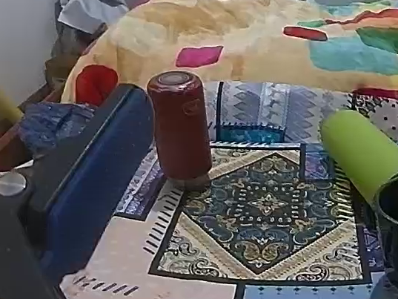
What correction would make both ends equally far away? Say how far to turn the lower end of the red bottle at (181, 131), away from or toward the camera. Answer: Turn it toward the camera by 27°.
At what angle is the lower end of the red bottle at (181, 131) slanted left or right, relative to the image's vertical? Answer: Right by 6°.
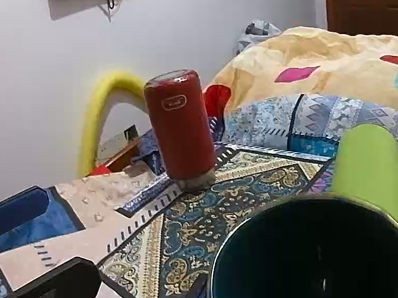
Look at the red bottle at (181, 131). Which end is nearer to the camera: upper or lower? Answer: Upper.
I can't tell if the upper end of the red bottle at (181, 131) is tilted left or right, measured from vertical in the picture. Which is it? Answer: Left.
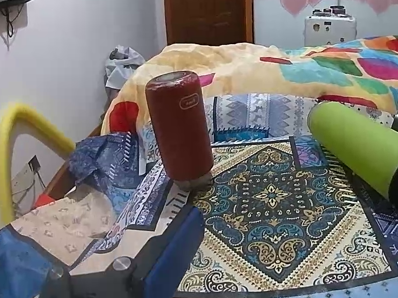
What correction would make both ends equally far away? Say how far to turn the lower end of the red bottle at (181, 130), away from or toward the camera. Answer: Turn it toward the camera by 23°.
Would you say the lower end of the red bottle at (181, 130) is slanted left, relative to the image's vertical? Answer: No.
